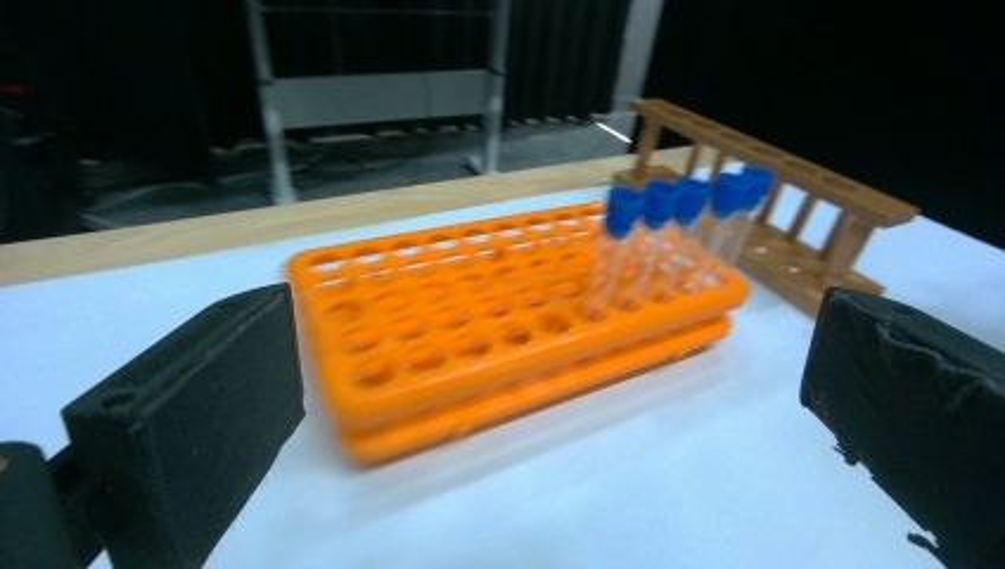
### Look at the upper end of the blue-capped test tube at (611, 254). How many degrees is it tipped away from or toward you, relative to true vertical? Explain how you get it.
Ends: upper (627, 188); lower (595, 318)
Axis, lower to upper (right, down, forward): (0.08, -0.79, -0.61)
Up: (0.09, -0.81, -0.58)
Result: 3 deg toward.

